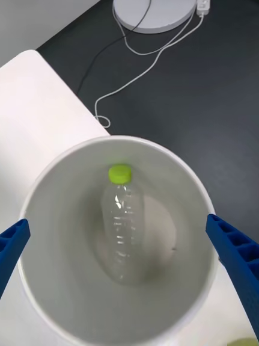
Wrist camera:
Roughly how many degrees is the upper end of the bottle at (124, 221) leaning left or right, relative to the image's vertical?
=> Left by 3 degrees.
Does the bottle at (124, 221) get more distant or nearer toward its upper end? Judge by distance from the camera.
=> Nearer.
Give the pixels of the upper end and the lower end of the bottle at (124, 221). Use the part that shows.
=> (120, 164) and (127, 284)
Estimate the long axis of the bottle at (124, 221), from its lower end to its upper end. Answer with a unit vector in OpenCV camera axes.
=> [-0.05, -0.95, -0.30]
